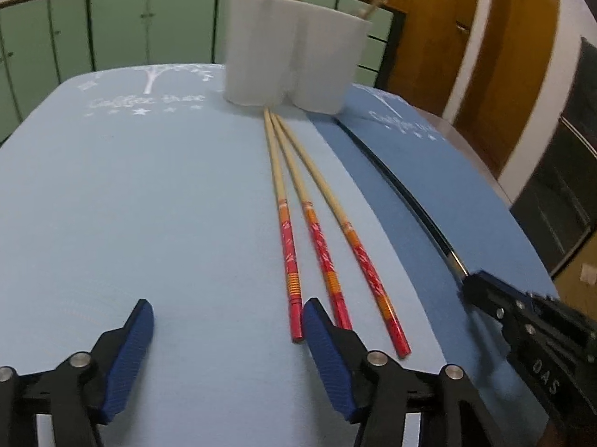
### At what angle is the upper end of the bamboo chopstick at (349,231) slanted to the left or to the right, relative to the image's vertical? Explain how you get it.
Ends: upper (276,114); lower (405,356)
Result: 28° left

